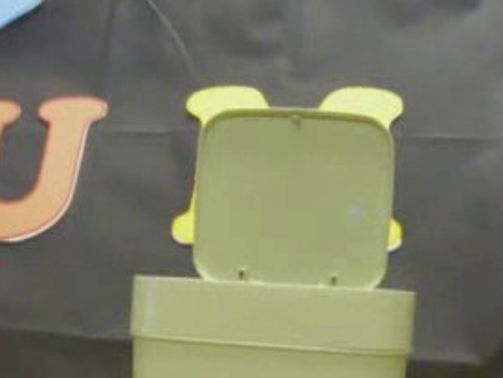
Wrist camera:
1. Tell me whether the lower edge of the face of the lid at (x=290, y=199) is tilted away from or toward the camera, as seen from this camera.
toward
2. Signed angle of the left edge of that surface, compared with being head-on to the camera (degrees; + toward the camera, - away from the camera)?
0
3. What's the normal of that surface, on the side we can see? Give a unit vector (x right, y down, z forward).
[-0.06, -0.16, -0.99]
